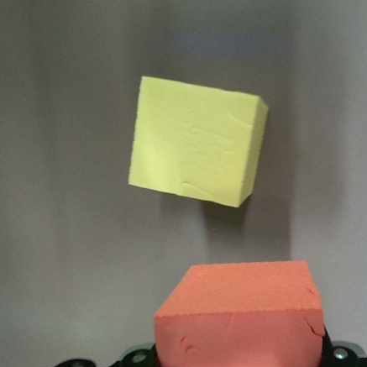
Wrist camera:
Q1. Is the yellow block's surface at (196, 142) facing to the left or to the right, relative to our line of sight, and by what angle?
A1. 18 degrees left.

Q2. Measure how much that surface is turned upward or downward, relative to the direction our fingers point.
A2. 3 degrees down.

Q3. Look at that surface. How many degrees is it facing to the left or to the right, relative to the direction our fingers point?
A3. 6 degrees left.

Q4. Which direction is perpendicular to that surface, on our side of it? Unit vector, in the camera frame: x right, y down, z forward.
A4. (-0.34, 0.11, -0.94)

